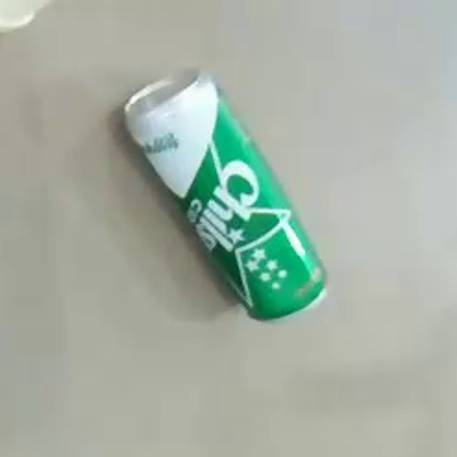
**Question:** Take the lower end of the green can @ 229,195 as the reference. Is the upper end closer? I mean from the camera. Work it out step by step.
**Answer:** Ends: upper 152,81; lower 297,313
Axis, lower to upper (right, down, forward): [-0.48, -0.80, -0.36]
Result: yes

